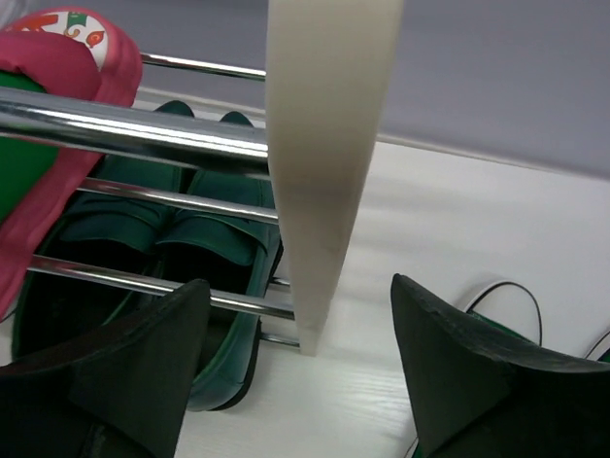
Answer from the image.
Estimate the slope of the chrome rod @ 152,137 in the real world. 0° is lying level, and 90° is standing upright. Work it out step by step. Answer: Ends: right 271,156; left 0,112
Axis, left to right (right, down, forward): [0.98, 0.17, -0.07]
Up: [-0.01, -0.40, -0.92]
Result: 0 deg
